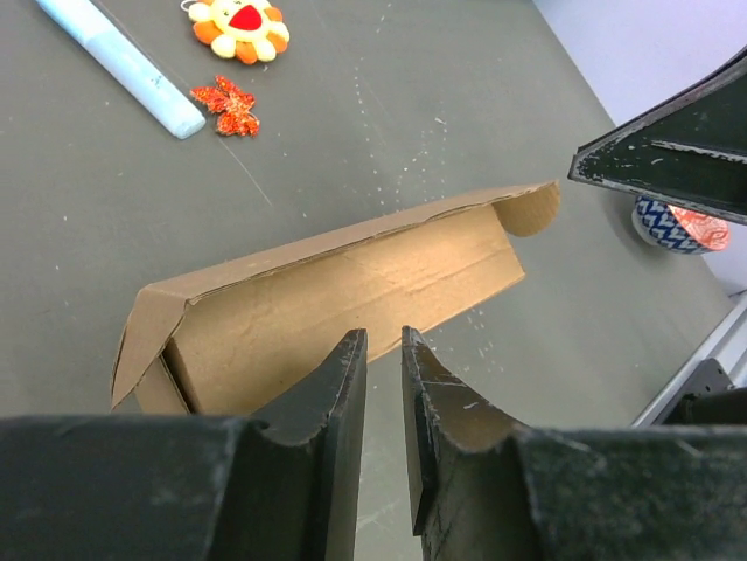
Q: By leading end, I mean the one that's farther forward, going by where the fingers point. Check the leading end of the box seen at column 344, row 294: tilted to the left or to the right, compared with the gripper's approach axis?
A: Right.
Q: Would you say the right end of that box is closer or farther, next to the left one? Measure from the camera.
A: Farther.
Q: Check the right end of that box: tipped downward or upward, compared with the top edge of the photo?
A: Up.
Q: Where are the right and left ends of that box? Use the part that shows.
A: column 566, row 209 and column 104, row 385
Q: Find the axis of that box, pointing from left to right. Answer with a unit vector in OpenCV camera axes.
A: (0.79, -0.30, 0.54)
